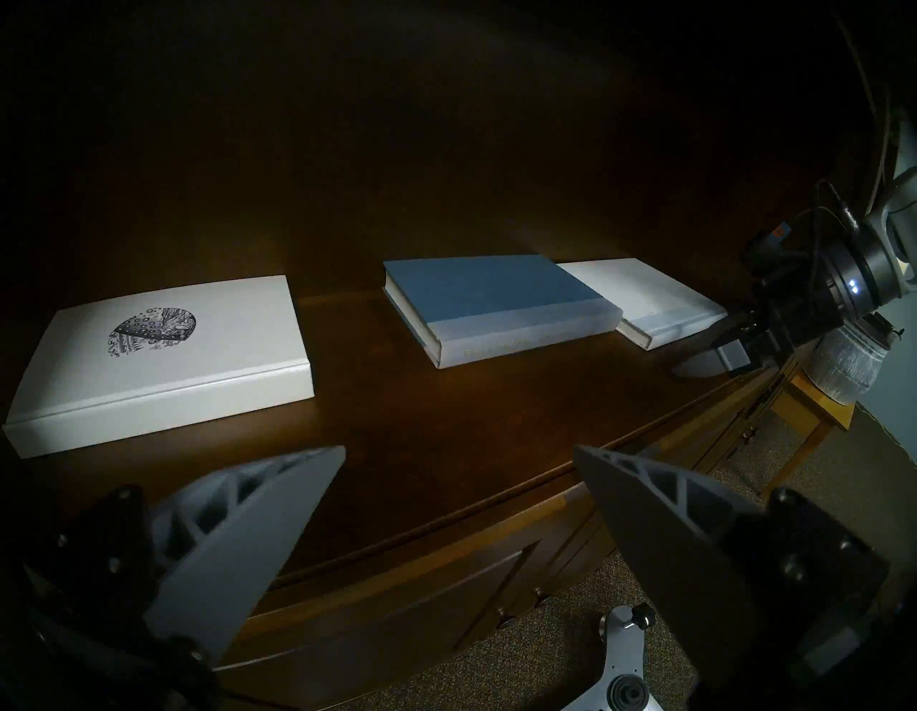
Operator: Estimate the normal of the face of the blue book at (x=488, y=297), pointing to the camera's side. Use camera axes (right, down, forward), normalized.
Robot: [0.17, -0.77, -0.61]
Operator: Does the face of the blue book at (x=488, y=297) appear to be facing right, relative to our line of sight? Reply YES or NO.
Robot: YES
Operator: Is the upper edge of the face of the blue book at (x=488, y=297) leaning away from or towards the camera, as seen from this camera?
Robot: away
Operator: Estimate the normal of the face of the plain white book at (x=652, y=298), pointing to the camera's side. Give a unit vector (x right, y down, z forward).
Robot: [0.15, -0.78, -0.60]
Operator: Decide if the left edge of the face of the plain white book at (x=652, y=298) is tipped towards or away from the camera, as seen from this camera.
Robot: towards
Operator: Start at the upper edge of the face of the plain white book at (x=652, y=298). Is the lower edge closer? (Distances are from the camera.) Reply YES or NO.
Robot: YES
